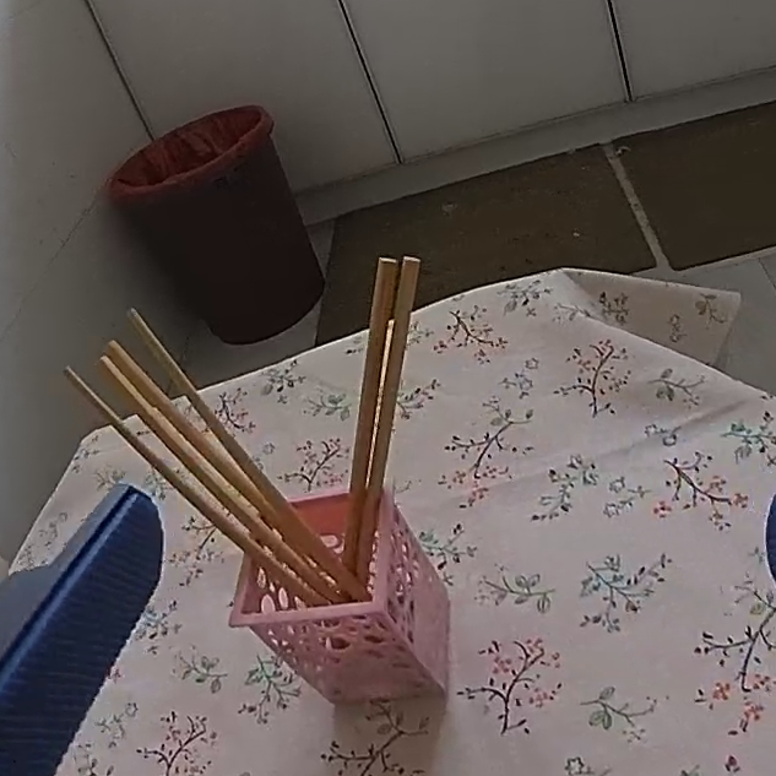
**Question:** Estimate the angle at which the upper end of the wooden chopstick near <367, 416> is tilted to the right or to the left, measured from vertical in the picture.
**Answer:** right by 7°

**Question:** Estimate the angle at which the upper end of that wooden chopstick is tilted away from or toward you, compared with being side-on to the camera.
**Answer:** toward by 16°

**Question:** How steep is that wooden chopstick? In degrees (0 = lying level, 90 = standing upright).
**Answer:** 50°

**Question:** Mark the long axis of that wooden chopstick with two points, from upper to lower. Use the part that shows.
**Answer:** <387, 258> and <348, 573>

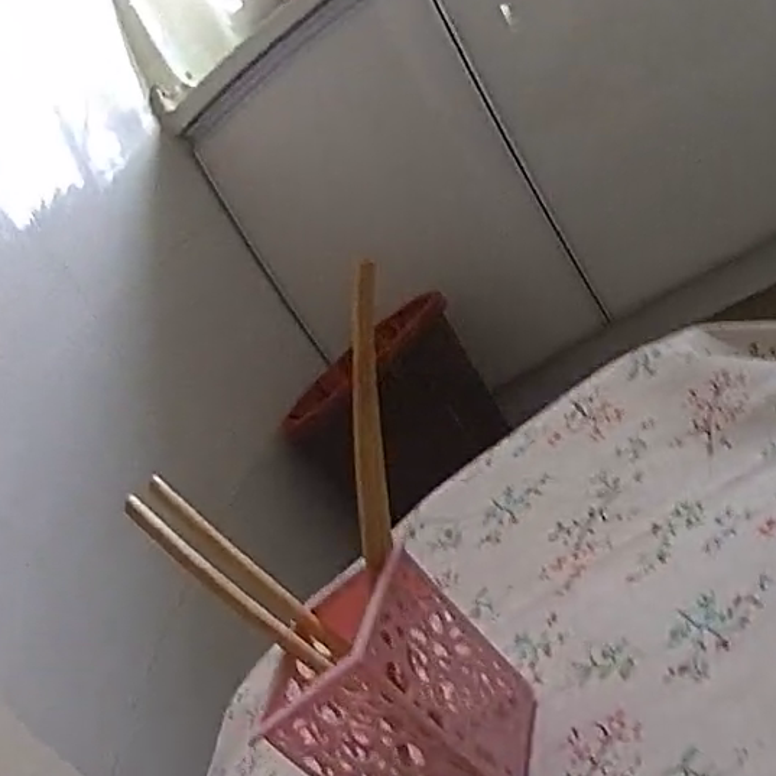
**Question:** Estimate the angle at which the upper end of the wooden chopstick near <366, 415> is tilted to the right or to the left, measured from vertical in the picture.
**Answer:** left by 3°

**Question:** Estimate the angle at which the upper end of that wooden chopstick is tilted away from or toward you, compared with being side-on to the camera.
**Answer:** away by 8°

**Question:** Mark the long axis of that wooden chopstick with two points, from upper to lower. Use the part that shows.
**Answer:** <365, 258> and <381, 572>

